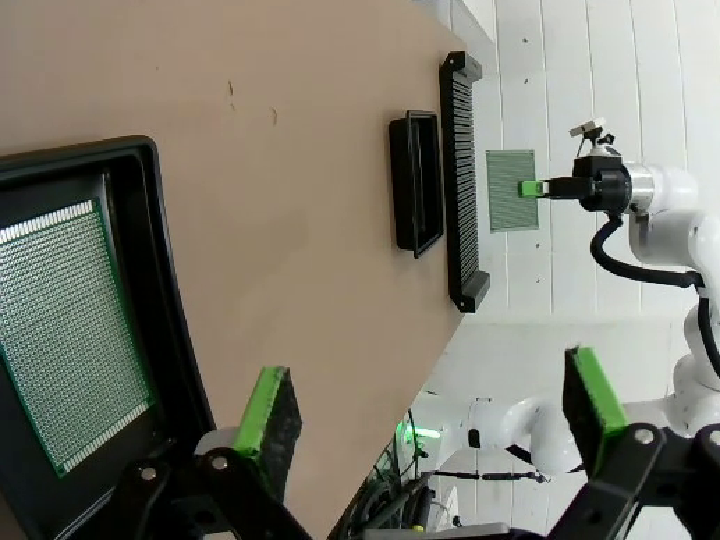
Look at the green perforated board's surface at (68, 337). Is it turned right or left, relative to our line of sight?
right
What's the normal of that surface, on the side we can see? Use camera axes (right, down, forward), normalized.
(0.92, 0.02, -0.40)
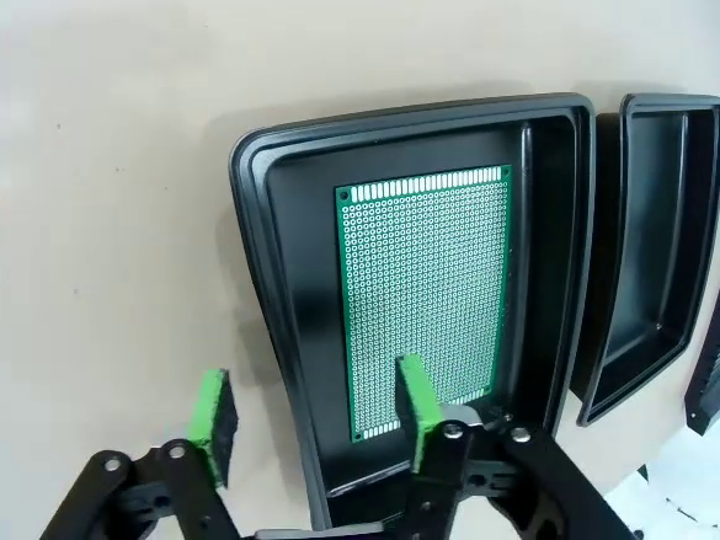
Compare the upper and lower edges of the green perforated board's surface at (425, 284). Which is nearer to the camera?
the upper edge
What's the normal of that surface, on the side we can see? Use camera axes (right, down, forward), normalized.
(0.41, 0.35, -0.85)
